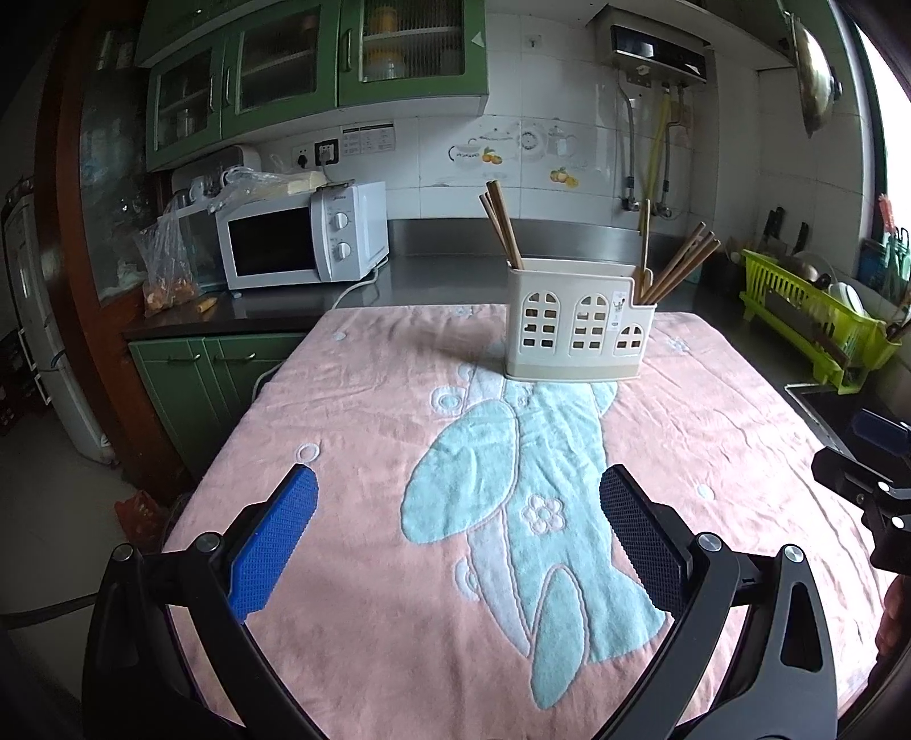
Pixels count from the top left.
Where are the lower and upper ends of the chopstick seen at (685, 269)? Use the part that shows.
(652, 302) and (716, 236)
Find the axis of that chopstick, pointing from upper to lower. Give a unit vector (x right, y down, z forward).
[-0.38, 0.53, 0.76]
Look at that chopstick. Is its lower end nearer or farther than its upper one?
Farther
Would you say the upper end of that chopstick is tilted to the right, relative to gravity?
Yes
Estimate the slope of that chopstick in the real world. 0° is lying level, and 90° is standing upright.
58°
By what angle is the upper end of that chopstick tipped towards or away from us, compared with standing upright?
Towards us by 3°
